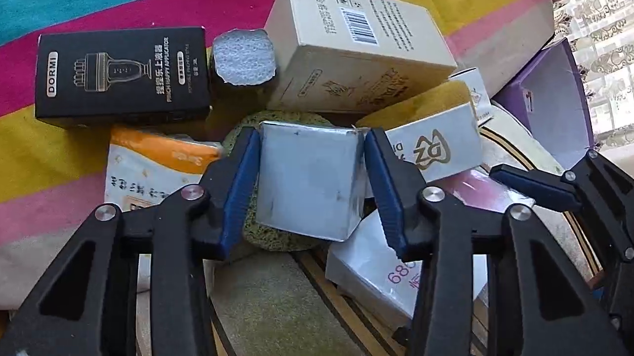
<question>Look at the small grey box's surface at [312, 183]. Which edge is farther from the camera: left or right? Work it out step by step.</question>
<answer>Normal (right, down, forward): x=-0.20, y=0.21, z=-0.96
Result: Left</answer>
